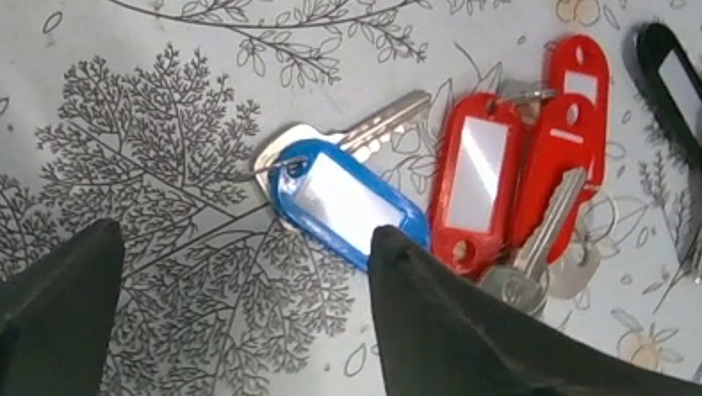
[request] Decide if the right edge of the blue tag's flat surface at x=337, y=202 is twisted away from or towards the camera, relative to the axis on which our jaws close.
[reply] Away from the camera.
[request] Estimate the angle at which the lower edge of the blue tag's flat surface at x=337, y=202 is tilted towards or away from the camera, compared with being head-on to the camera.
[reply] 0 degrees.
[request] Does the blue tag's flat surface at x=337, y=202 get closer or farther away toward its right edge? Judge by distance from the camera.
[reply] Farther away.
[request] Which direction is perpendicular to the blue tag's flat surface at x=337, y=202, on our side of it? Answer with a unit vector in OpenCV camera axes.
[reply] [0.47, -0.01, -0.88]
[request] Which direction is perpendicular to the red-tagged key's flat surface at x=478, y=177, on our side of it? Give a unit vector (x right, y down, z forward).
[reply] [0.36, 0.05, -0.93]
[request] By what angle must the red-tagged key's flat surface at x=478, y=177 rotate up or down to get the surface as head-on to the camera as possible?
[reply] Turn it up by 1 degree.
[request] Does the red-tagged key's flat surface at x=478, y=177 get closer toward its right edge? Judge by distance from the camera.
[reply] Nope.
